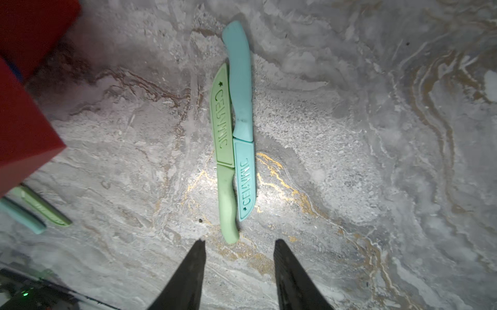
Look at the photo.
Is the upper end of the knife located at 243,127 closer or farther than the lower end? Closer.
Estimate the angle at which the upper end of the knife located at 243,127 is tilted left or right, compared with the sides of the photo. 3 deg left.
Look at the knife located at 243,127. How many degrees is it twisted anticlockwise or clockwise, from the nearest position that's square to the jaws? 4 deg anticlockwise.
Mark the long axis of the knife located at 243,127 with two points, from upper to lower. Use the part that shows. 237,20 and 248,220
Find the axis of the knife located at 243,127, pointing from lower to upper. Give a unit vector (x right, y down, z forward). (-0.04, -0.92, -0.38)
